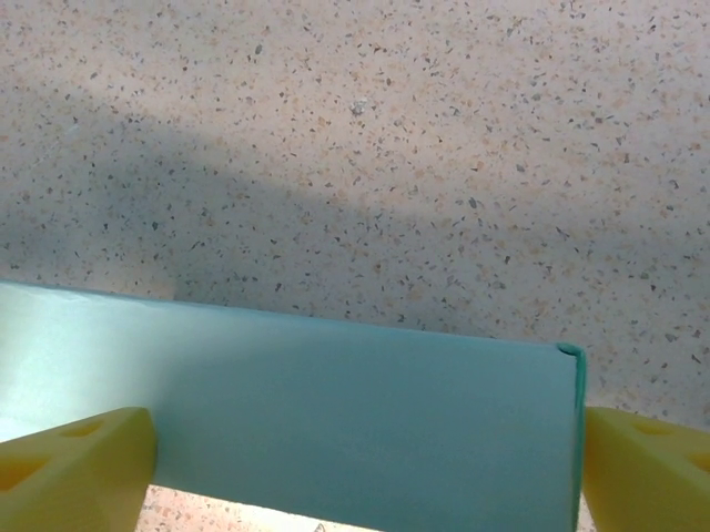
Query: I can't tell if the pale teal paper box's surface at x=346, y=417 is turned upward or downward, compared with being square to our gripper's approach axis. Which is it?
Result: Upward.
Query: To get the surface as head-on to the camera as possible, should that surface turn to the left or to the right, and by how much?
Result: Turn it 11 deg to the right.
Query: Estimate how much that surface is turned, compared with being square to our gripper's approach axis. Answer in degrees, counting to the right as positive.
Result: -12
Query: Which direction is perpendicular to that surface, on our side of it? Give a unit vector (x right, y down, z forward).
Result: (-0.18, -0.20, -0.96)
